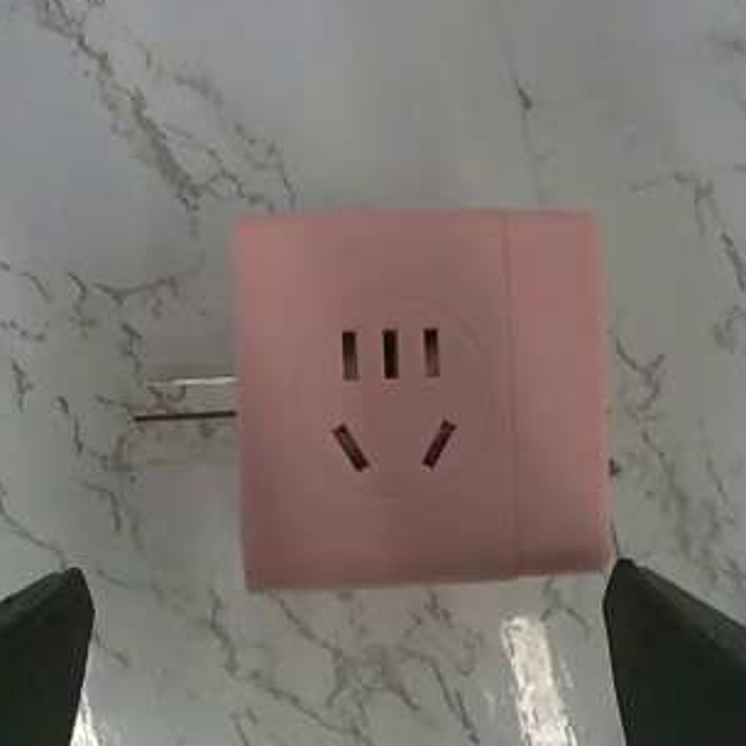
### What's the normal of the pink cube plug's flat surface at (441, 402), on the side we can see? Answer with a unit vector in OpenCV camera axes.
(0.10, -0.06, -0.99)

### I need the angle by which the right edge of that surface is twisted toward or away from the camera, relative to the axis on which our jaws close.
5 deg away from the camera.

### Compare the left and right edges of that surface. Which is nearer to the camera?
The left edge.

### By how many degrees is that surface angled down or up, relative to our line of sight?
2 deg up.

